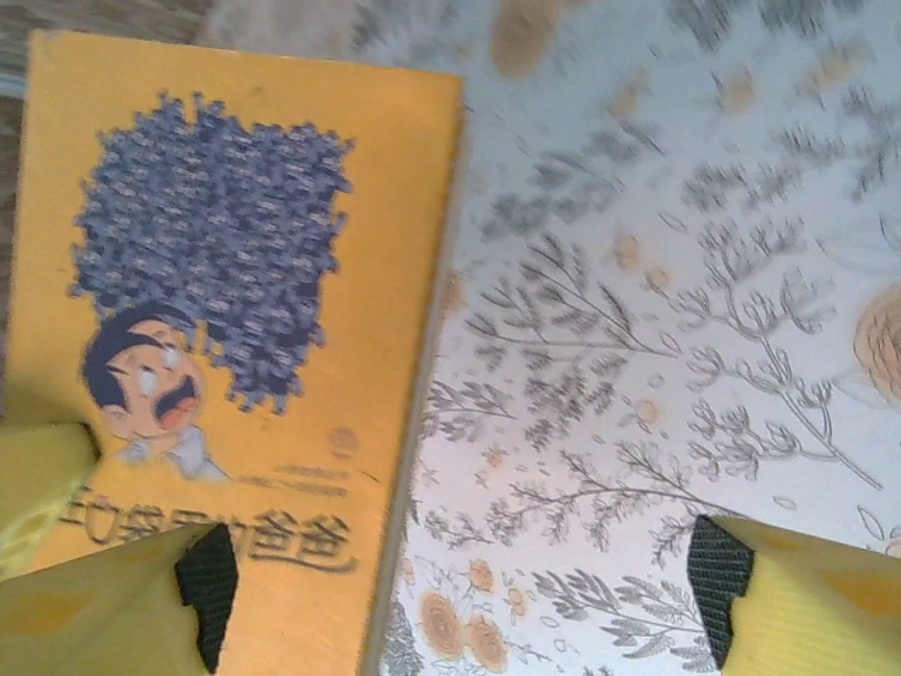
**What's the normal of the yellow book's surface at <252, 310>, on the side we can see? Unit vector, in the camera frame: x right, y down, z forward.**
(-0.20, 0.04, -0.98)

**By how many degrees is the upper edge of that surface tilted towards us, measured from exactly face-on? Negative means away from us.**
0

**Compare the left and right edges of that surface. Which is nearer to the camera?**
The right edge.

